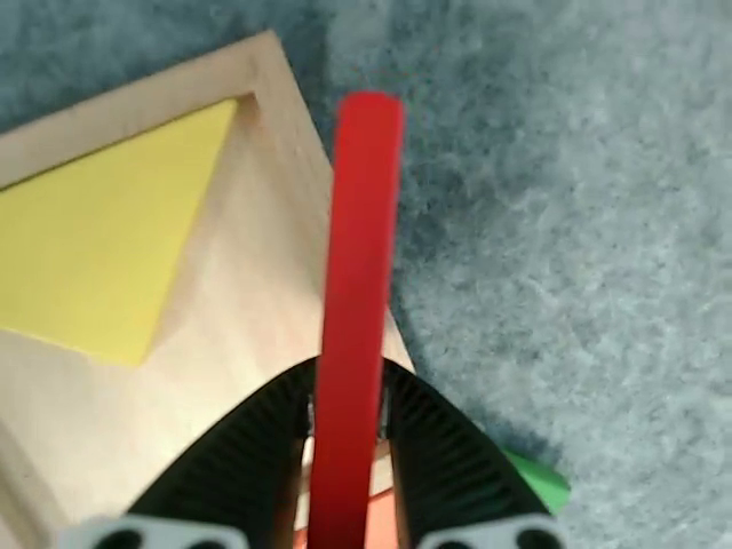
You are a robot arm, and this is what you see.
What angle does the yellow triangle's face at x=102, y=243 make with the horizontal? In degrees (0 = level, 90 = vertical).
2°
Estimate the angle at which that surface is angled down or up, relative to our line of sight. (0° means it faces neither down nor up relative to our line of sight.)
down by 8°
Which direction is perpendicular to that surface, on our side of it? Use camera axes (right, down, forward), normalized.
x=0.13, y=0.19, z=-0.97
